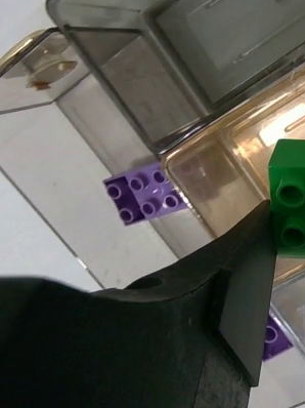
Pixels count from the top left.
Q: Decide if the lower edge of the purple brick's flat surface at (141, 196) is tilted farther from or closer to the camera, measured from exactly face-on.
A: Farther.
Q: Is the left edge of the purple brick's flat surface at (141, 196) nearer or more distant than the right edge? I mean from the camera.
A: More distant.
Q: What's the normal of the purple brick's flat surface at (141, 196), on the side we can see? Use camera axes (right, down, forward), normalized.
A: (-0.48, 0.33, -0.81)
